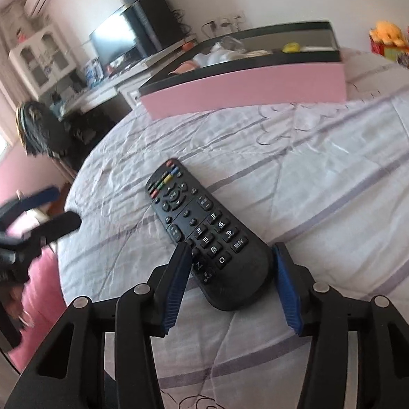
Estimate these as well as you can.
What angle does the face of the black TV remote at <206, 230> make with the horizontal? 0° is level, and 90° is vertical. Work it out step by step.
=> Normal (right, down, forward): x=-0.51, y=-0.50, z=-0.70
Up: x=-0.41, y=-0.58, z=-0.71
Result: 7°.
